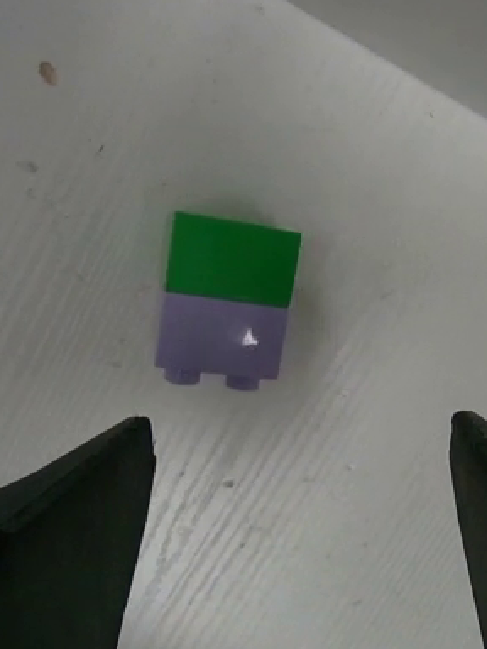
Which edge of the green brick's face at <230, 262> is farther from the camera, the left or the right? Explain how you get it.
Normal (right, down, forward): (0.16, 0.16, -0.97)
Result: The right edge.
